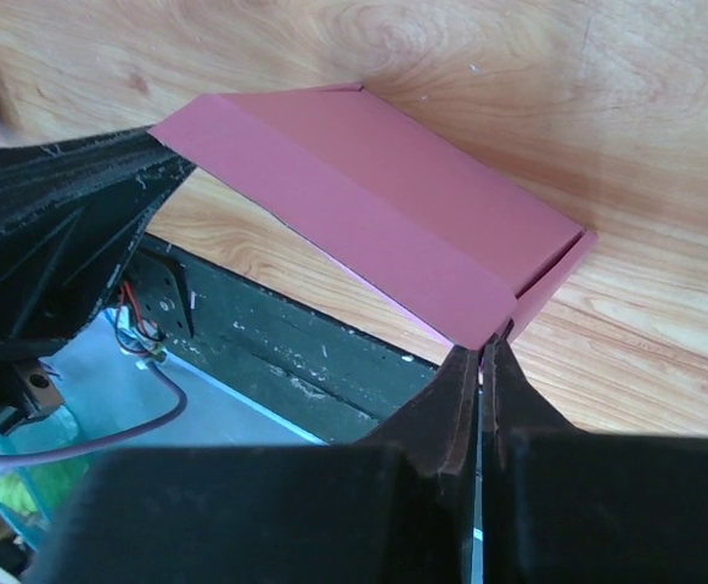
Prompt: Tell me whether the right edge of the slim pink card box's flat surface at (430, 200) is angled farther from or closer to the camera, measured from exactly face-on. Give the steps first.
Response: Normal (right, down, forward): x=0.26, y=-0.74, z=-0.62
Result: Farther from the camera

